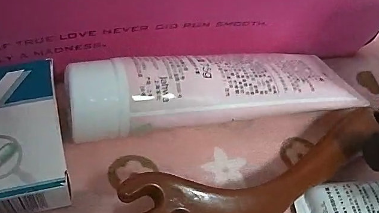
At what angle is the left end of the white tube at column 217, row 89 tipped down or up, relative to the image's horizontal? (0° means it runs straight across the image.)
4 degrees down
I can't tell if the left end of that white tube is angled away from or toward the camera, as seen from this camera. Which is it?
Toward
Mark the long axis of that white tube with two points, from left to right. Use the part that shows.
column 67, row 104 and column 367, row 83
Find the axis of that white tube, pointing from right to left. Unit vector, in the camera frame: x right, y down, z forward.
(-0.90, 0.09, -0.43)
